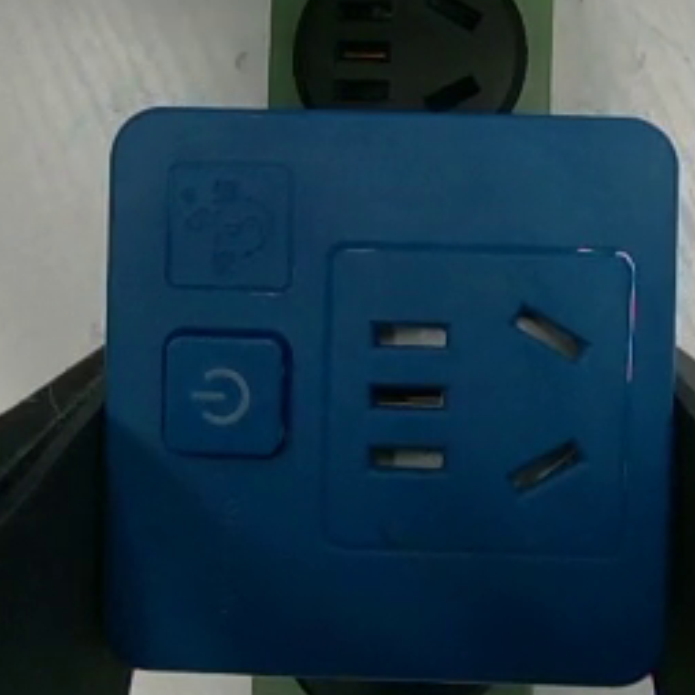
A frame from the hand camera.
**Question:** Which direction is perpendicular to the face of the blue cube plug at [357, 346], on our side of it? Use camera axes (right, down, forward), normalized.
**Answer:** [-0.08, 0.05, -1.00]

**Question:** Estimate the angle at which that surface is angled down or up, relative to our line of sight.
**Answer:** 3° down

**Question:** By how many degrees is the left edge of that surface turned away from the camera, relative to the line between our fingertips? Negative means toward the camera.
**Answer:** 2

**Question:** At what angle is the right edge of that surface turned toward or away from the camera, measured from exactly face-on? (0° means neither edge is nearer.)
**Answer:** 4° toward the camera

